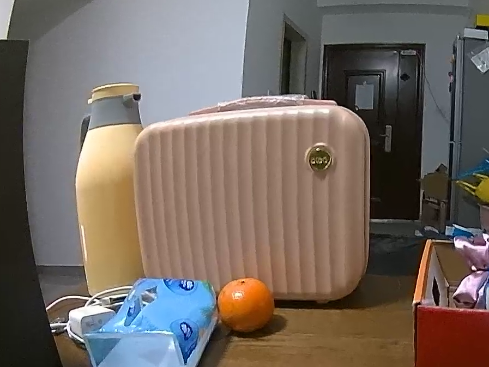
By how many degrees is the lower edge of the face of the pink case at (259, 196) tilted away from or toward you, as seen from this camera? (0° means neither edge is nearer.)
away from me by 8 degrees

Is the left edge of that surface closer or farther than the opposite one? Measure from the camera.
farther

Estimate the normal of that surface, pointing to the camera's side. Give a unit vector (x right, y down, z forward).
x=-0.35, y=0.10, z=-0.93

